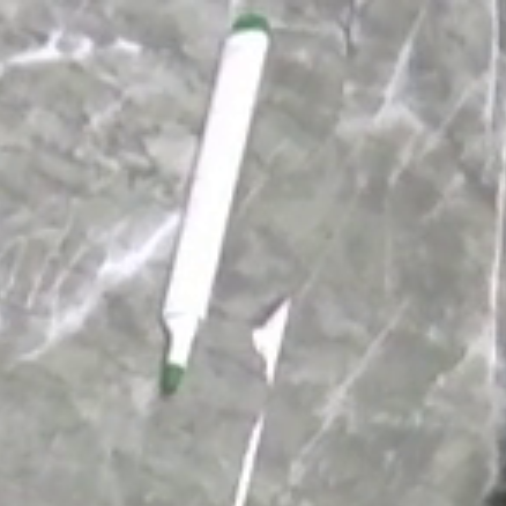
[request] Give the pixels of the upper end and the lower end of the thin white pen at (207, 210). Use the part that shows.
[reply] (253, 14) and (166, 388)
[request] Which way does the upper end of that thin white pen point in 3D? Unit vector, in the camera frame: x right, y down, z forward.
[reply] [0.19, -0.84, 0.51]
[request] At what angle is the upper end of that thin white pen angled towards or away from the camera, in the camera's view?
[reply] 32° away from the camera.
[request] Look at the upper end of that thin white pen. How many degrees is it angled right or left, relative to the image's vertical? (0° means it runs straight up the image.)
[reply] 13° right.
